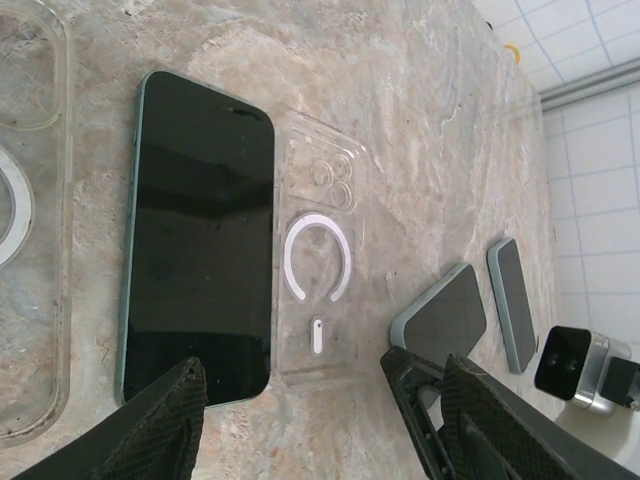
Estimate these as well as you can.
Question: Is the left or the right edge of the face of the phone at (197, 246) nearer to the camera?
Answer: The left edge

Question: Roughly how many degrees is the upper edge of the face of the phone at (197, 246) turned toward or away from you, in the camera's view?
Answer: 6° away from me

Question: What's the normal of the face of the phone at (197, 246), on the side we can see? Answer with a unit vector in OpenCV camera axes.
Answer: x=0.71, y=-0.10, z=-0.70

